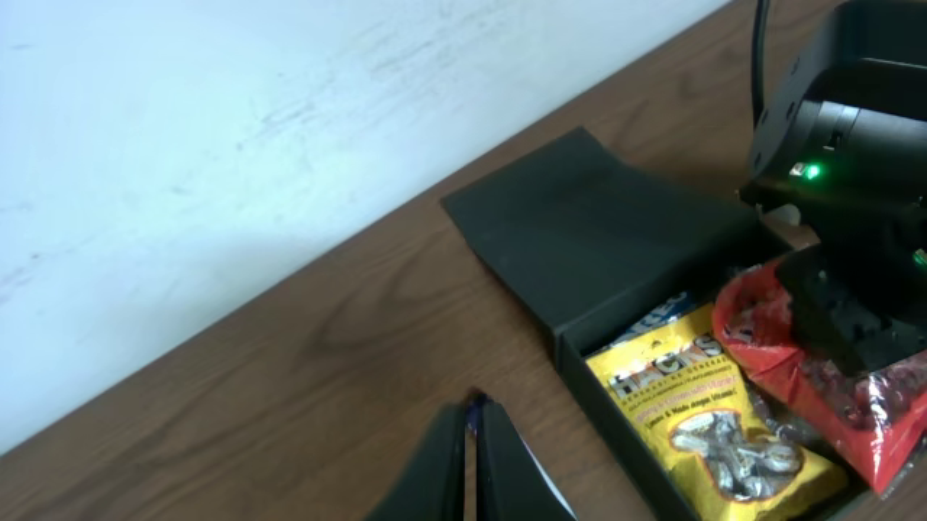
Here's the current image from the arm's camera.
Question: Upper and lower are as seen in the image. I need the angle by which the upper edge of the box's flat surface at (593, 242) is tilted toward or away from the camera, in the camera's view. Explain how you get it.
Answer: Normal (right, down, forward): [-0.34, -0.73, -0.59]
Result: 50° away

